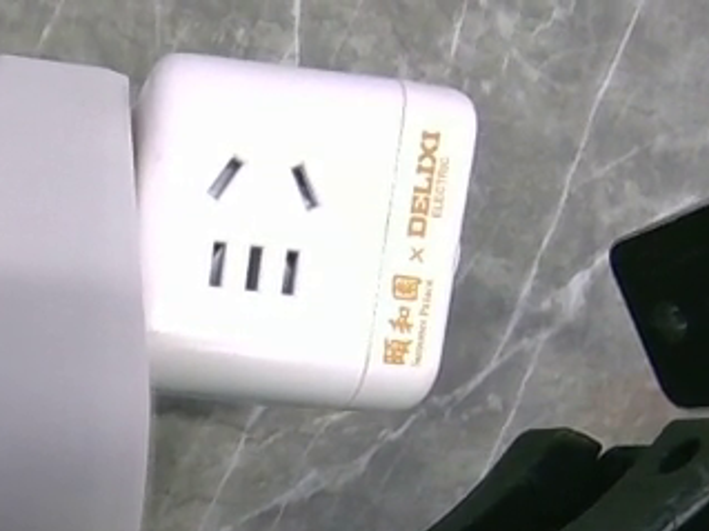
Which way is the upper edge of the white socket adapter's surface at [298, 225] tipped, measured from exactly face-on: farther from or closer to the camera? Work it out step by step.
Normal (right, down, forward): x=0.39, y=-0.14, z=-0.91
Result: Farther
